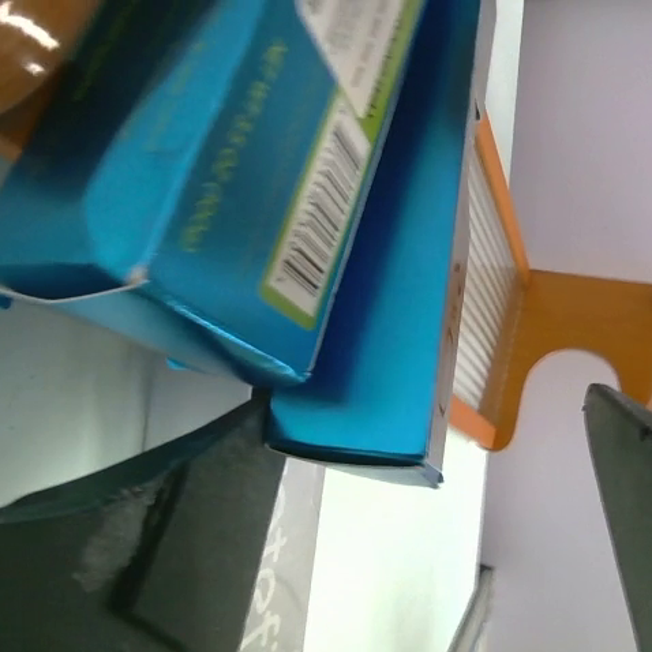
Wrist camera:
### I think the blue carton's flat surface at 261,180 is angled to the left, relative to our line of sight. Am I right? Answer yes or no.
no

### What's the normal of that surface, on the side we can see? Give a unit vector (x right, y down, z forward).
(0.83, 0.13, -0.55)

